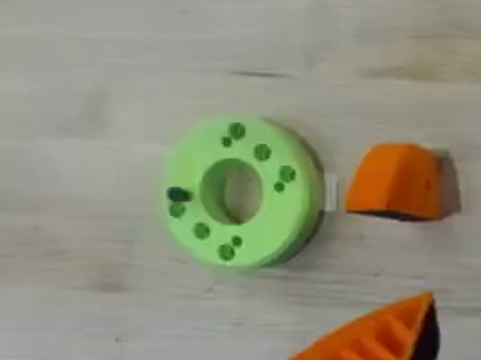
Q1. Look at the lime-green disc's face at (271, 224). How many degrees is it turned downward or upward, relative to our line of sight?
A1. 3 deg up.

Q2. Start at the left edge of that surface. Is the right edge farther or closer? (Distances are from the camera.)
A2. Closer.

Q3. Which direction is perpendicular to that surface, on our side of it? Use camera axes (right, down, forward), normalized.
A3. [-0.53, -0.10, -0.84]

